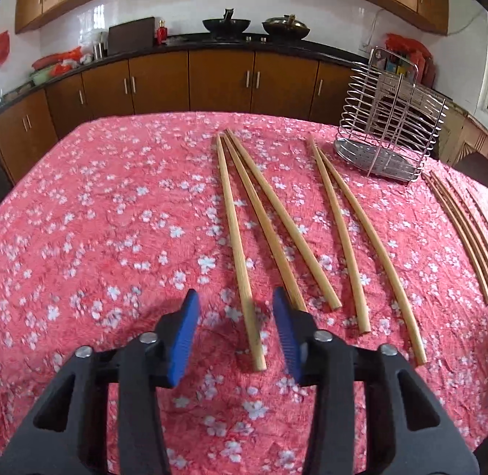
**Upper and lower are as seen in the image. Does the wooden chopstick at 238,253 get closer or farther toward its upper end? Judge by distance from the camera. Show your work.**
Ends: upper 217,134; lower 259,370
Axis, lower to upper (right, down, forward): (-0.16, -0.76, 0.63)
Result: farther

